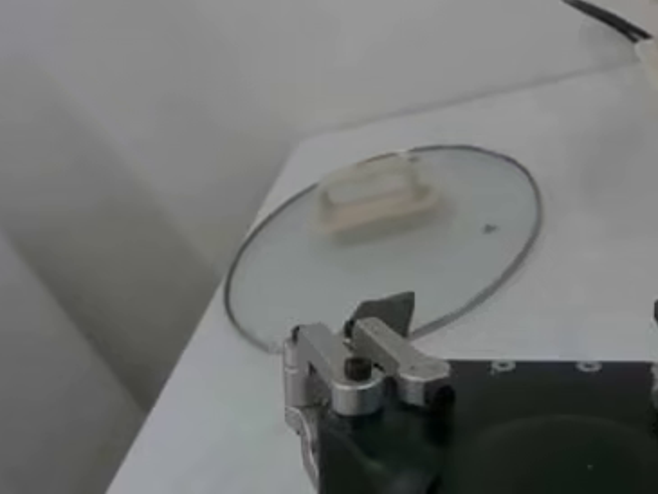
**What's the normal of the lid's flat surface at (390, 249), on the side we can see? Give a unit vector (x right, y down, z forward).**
[-0.36, -0.76, -0.53]

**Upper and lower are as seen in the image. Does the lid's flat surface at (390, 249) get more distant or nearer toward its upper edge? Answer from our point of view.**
more distant

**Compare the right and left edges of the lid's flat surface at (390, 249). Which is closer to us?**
right

